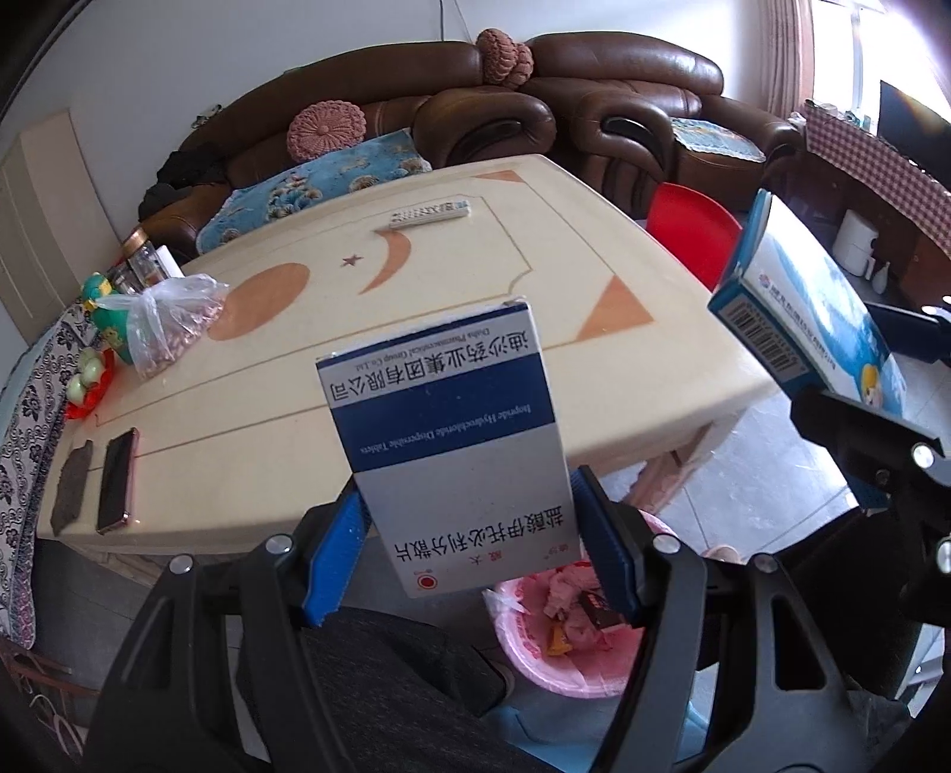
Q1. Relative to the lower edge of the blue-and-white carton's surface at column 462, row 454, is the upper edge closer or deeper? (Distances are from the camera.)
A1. Closer

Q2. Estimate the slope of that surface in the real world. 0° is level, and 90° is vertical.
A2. 49 deg

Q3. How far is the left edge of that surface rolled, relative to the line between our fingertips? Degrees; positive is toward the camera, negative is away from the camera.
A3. 1

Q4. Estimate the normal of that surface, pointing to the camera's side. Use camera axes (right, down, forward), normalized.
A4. x=0.03, y=0.17, z=-0.98

